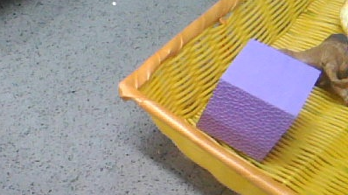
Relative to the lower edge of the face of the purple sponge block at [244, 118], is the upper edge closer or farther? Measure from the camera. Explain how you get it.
Normal (right, down, forward): [-0.46, 0.55, -0.69]
Result: closer
